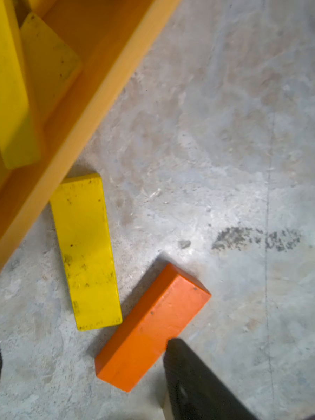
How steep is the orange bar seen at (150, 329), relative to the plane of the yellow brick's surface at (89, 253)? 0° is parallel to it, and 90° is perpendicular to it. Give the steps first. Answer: Ends: upper (192, 276); lower (104, 386)
Axis, lower to upper (right, down, forward): x=0.58, y=-0.81, z=-0.05
Other normal: x=0.31, y=0.28, z=-0.91
Result: 0°
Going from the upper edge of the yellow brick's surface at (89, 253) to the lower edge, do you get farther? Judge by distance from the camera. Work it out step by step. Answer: Normal (right, down, forward): x=0.31, y=0.28, z=-0.91
Result: yes
